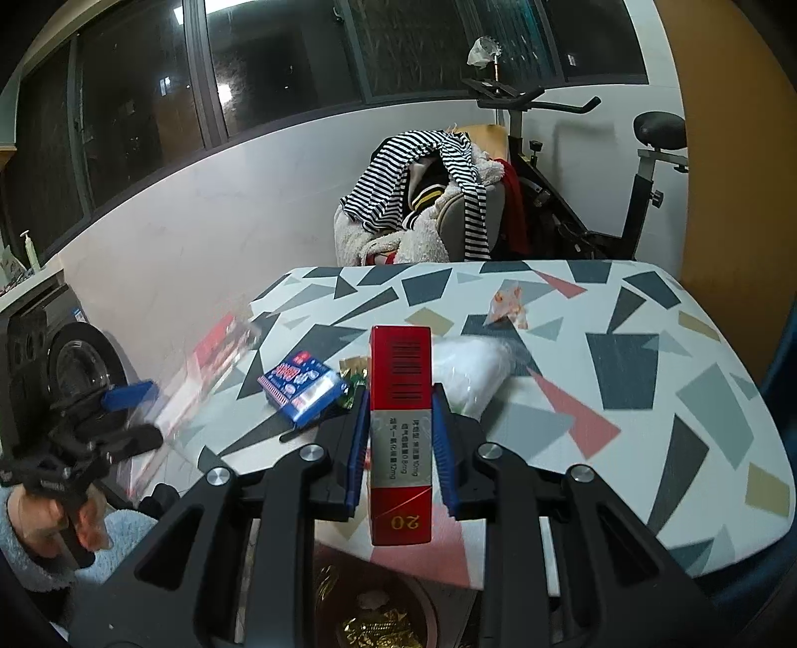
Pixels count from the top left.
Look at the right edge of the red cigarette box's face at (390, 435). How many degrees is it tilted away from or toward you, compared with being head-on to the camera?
4 degrees away from me
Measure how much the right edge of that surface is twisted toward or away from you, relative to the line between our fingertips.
5 degrees away from me
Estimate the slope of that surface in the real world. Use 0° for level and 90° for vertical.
47 degrees
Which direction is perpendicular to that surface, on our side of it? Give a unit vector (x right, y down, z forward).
[0.10, -0.25, -0.96]
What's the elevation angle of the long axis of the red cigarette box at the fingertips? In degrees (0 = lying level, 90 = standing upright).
43 degrees
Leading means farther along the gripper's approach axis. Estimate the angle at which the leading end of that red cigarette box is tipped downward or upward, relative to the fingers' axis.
60 degrees upward
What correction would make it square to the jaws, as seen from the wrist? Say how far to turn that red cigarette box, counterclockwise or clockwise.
0 degrees
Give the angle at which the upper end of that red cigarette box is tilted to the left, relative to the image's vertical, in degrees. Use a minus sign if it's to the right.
0
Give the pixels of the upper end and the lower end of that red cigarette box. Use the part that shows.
(400, 325) and (401, 546)
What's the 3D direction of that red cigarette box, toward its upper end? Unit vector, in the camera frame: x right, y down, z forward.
[0.00, -0.97, 0.25]
